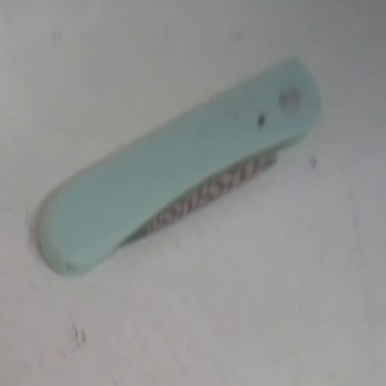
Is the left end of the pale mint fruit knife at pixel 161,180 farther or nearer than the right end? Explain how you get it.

Ends: left 39,248; right 318,92
Axis, right to left (right, down, forward): [-0.77, 0.35, -0.54]
Result: Nearer.

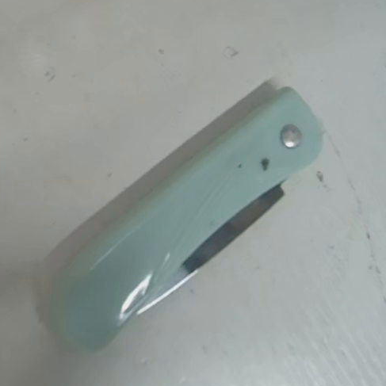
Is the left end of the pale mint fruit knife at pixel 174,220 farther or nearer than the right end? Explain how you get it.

Ends: left 48,329; right 308,105
Axis, right to left (right, down, forward): [-0.73, 0.62, -0.28]
Result: Nearer.

